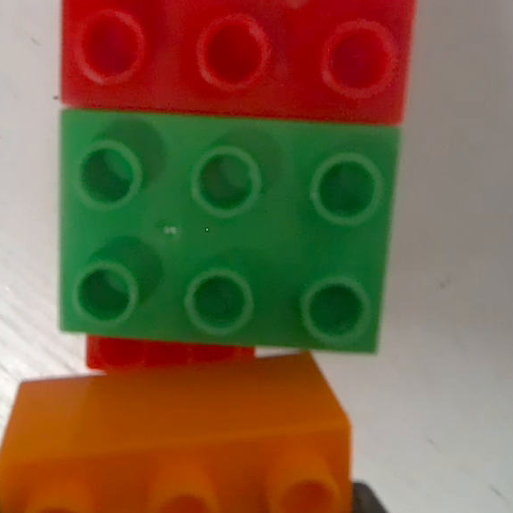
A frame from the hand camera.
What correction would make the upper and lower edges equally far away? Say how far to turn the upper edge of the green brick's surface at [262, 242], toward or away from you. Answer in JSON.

{"turn": "away", "degrees": 16}

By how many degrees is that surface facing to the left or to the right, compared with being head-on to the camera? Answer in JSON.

{"direction": "right", "degrees": 4}

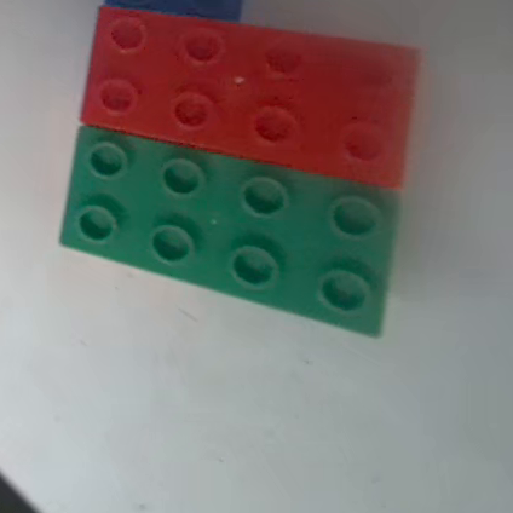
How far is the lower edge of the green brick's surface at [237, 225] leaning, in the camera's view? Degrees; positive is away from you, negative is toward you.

-3

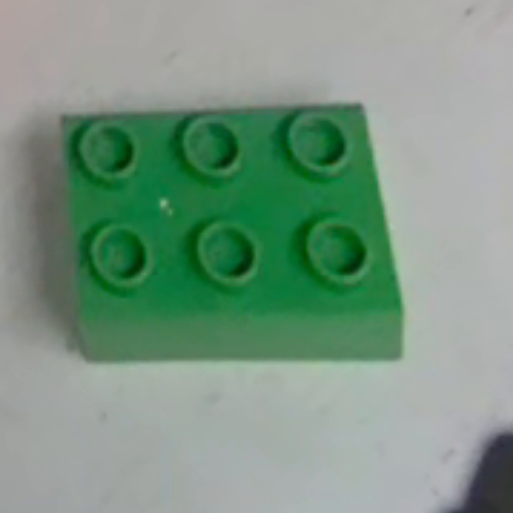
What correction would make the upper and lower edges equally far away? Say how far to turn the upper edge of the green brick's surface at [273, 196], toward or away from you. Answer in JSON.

{"turn": "toward", "degrees": 21}

